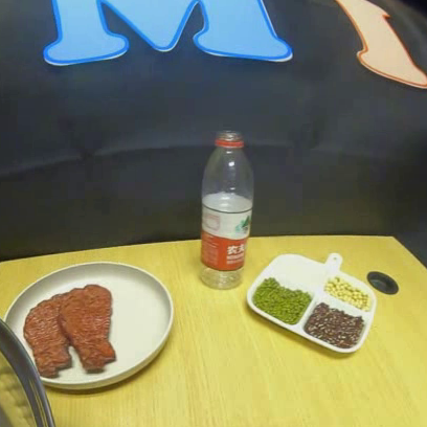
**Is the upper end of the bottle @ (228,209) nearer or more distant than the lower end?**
Nearer

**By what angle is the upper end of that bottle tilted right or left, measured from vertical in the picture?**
4 degrees right

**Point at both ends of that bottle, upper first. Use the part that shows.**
(230,131) and (219,288)

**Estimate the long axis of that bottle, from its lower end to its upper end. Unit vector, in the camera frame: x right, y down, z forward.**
(0.07, -0.97, -0.24)

